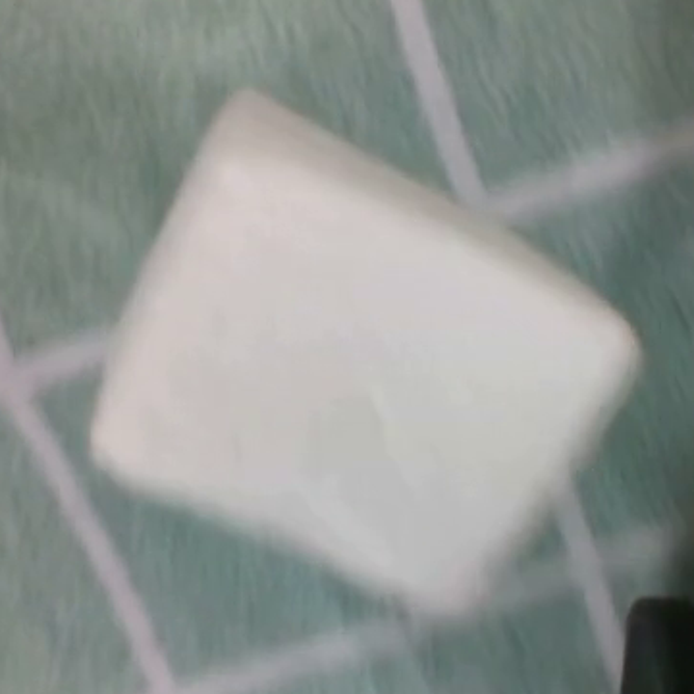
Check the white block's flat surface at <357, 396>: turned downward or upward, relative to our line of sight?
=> down
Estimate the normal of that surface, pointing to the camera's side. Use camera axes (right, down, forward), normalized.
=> [-0.01, 0.15, -0.99]
